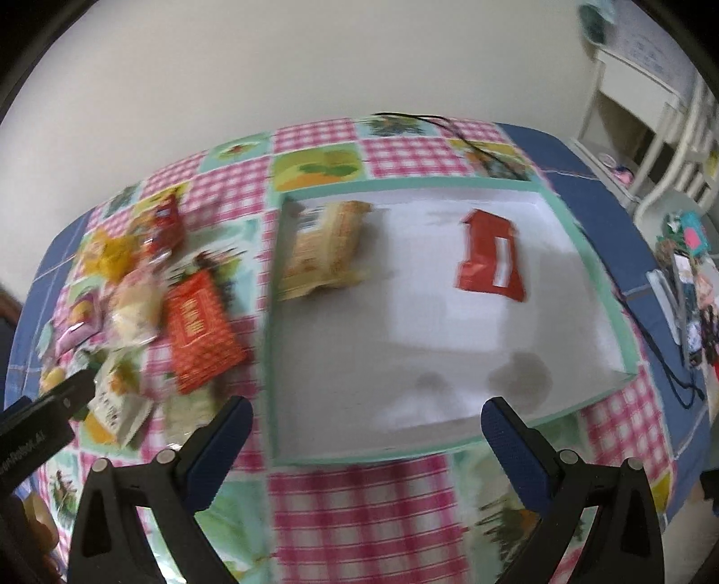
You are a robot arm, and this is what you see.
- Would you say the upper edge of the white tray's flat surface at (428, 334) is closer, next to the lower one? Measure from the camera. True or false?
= False
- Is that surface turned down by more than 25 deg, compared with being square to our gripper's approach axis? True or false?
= False
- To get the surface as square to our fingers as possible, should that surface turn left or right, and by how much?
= Turn it 3 deg right
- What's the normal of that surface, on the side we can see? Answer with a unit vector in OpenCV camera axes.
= (-0.05, -0.52, -0.85)
